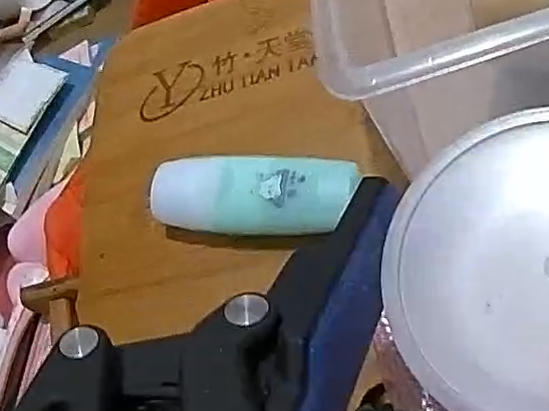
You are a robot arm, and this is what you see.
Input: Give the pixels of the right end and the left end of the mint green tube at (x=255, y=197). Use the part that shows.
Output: (x=362, y=195) and (x=149, y=195)
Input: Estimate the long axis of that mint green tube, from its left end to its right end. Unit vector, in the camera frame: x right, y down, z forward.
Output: (0.91, -0.03, -0.41)
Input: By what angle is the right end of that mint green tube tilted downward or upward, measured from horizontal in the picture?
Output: 0°
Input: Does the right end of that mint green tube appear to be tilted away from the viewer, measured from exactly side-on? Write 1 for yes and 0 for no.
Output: 0
